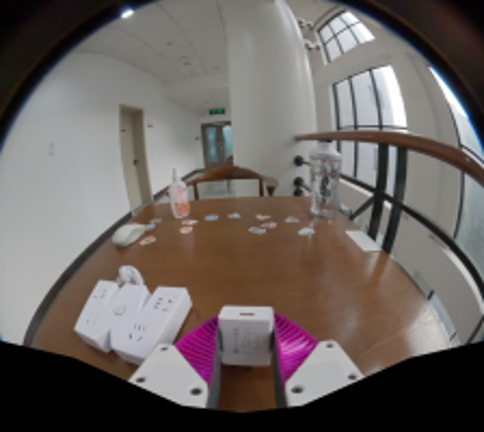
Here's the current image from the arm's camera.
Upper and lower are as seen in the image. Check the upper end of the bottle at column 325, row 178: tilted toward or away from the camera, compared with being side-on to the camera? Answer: Toward the camera.
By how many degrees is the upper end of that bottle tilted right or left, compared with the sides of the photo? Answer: Right by 1°.
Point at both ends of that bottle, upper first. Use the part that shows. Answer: column 324, row 141 and column 323, row 217
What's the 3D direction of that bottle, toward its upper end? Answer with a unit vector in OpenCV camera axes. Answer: [-0.11, -0.92, -0.39]
